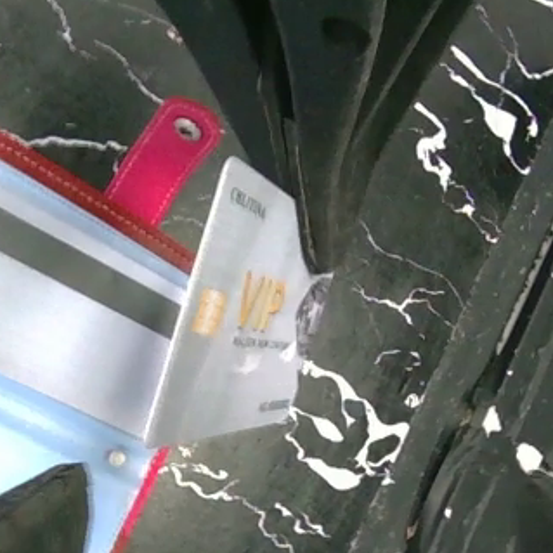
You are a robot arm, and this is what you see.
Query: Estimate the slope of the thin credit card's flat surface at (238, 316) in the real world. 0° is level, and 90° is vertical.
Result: 48°.
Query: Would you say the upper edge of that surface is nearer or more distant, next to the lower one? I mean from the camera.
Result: Nearer.
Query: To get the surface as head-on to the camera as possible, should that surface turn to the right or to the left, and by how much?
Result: Turn it left by 66°.
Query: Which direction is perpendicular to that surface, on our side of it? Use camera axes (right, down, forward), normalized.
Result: [0.91, 0.20, -0.36]
